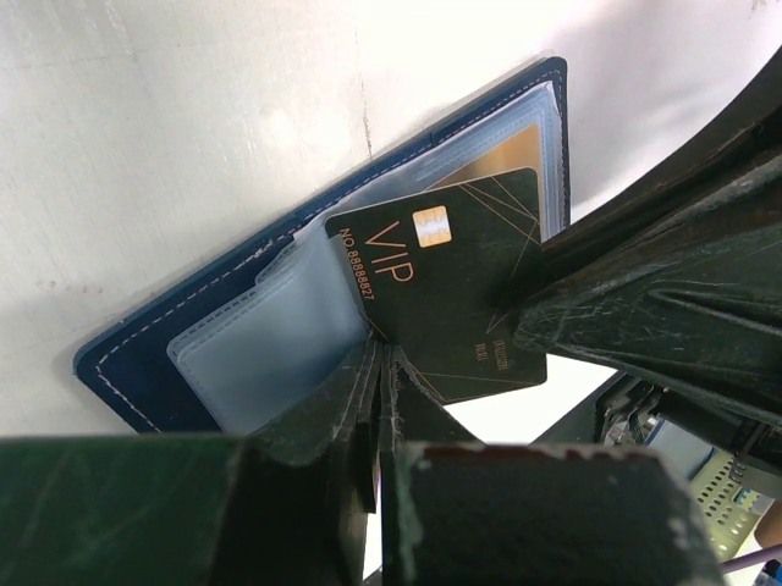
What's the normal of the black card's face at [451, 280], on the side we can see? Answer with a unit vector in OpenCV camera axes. x=0.08, y=0.54, z=-0.84
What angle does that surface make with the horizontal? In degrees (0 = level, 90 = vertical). 32 degrees
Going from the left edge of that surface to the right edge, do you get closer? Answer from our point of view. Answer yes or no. No
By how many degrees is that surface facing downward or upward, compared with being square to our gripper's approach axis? 19 degrees up
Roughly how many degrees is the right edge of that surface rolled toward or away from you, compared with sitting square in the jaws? 6 degrees away
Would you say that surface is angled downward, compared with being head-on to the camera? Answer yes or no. Yes
